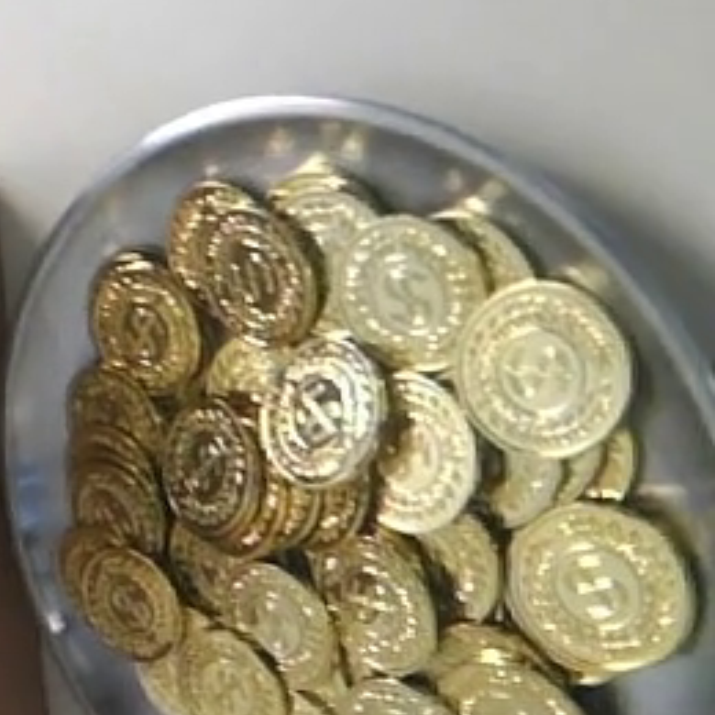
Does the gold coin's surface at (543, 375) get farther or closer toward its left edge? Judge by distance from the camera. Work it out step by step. Normal (right, down, forward): x=-0.60, y=0.15, z=-0.79
Result: Farther.
